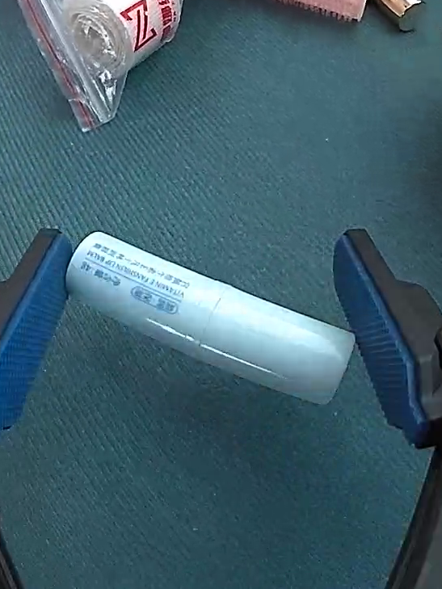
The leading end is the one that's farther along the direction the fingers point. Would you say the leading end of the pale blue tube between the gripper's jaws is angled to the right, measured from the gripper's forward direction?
Nope
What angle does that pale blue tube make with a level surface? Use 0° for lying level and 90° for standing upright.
1°
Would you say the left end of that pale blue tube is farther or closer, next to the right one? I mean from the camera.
Farther
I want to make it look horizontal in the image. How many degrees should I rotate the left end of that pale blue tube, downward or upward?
Turn it 24° downward
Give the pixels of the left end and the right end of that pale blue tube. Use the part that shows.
(x=71, y=253) and (x=343, y=377)
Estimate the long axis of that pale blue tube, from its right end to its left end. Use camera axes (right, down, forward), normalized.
x=-0.90, y=-0.41, z=0.13
